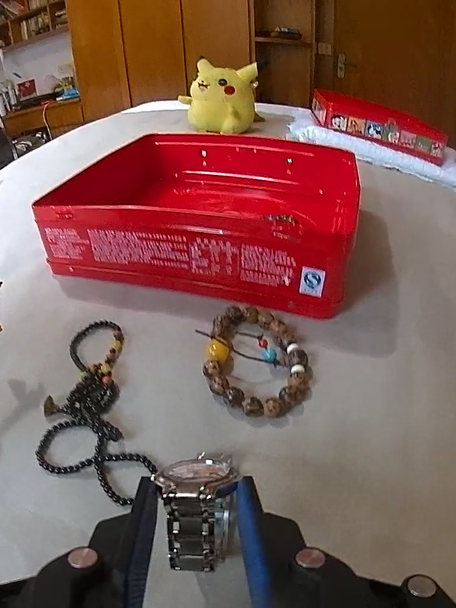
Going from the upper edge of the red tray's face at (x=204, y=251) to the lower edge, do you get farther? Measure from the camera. yes
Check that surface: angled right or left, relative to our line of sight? left
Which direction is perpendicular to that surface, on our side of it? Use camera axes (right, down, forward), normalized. x=-0.28, y=0.58, z=-0.76
